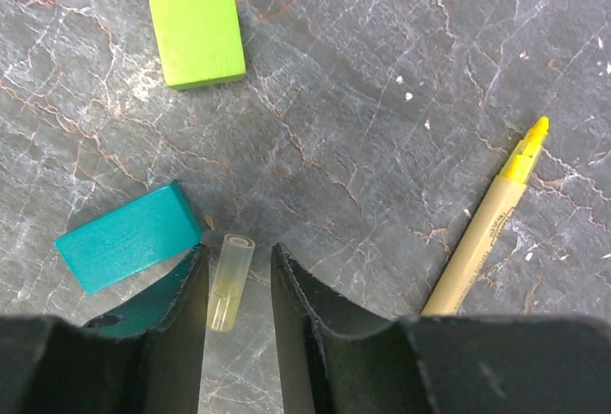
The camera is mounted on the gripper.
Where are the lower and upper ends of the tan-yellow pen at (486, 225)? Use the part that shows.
(433, 321) and (545, 116)
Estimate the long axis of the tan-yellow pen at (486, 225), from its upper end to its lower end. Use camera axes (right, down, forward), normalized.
x=-0.39, y=0.91, z=0.14
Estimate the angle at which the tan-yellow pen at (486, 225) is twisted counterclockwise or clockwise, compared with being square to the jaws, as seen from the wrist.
Clockwise by 26 degrees.
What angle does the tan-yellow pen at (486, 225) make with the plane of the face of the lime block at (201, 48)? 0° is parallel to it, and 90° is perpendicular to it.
2 degrees.
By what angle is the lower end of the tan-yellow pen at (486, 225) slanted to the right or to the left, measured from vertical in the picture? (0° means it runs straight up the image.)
To the left by 29 degrees.
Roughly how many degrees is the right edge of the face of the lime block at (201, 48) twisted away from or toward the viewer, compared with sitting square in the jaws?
Away from the viewer by 2 degrees.
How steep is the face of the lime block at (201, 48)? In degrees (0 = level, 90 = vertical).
1 degree.
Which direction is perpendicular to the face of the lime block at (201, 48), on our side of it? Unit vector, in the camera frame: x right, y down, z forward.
x=0.20, y=0.26, z=-0.94
